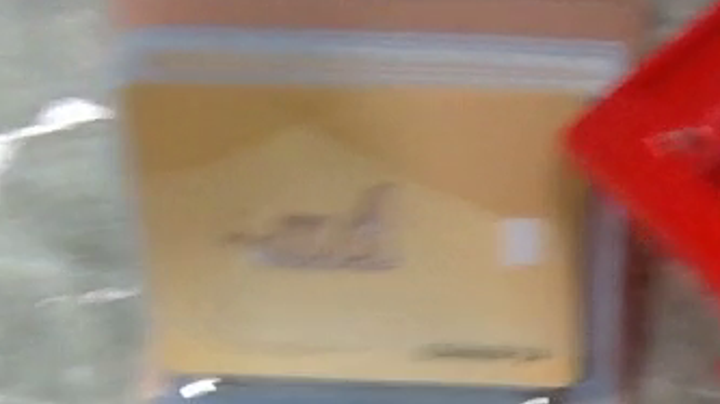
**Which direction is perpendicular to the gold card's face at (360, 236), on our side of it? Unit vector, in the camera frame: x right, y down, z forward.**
[-0.30, -0.03, -0.95]

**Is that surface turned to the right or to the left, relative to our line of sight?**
Left

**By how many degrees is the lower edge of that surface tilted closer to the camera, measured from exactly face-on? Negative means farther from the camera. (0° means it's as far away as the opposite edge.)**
0

